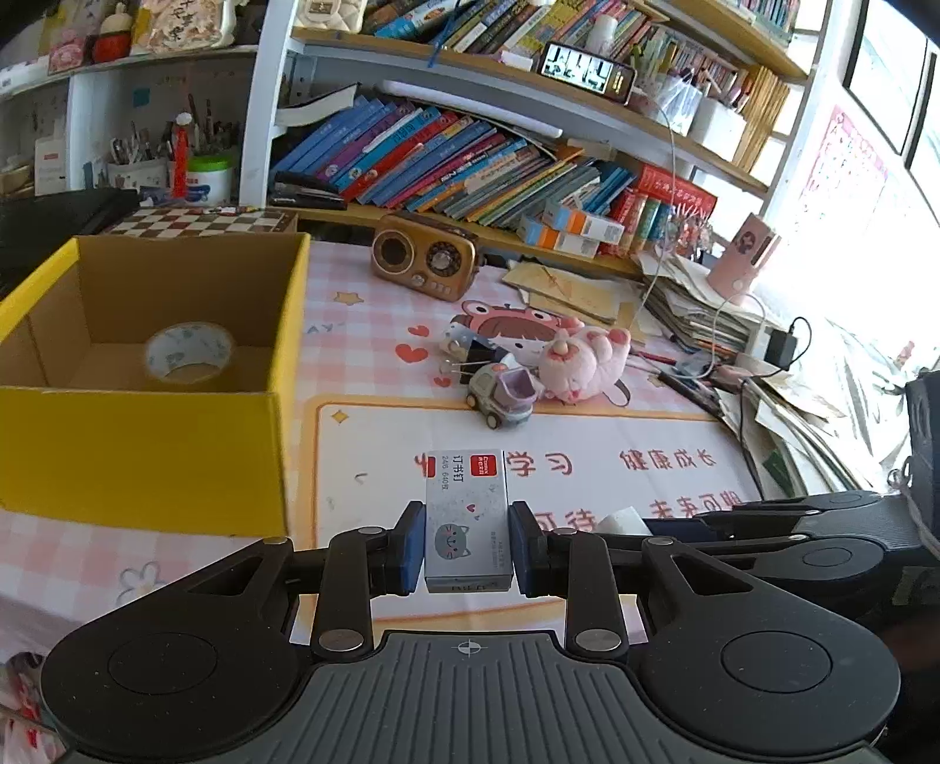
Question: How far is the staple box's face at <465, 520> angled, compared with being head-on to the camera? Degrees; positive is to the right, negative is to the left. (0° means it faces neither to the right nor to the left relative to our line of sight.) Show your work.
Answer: Normal (right, down, forward): [0.00, -0.73, -0.69]
Result: 0

